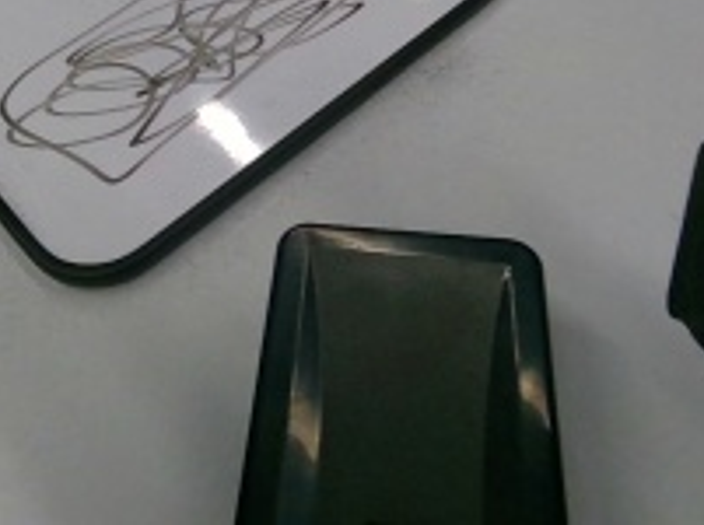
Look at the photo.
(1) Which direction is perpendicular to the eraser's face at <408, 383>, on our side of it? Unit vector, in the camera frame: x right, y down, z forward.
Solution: [0.00, -0.48, -0.88]
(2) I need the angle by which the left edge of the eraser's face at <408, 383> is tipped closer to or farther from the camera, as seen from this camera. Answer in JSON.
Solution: {"direction": "closer", "degrees": 4}
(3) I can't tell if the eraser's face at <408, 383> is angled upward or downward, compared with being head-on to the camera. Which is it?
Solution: Up.
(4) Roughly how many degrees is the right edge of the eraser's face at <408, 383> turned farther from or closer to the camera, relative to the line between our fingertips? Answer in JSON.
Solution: {"direction": "closer", "degrees": 8}
